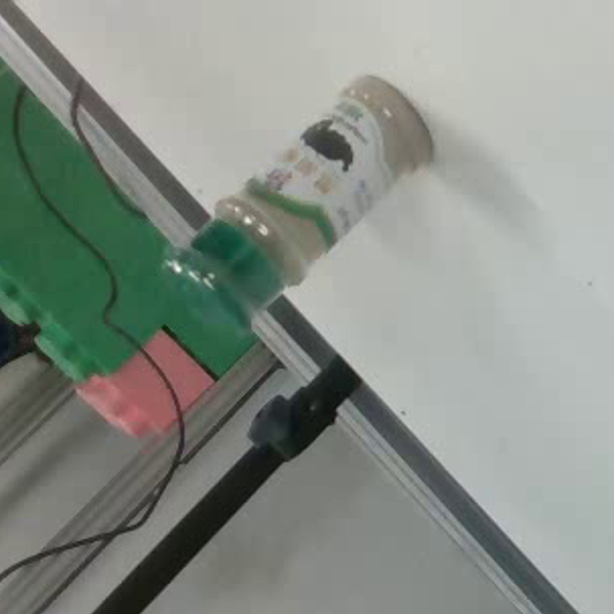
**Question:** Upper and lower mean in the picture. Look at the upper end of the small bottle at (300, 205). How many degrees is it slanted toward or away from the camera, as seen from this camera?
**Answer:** Away by 22 degrees

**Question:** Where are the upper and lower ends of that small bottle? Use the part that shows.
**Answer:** (404, 97) and (195, 314)

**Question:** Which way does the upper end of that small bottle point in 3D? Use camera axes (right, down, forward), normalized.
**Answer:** (0.64, -0.71, 0.31)

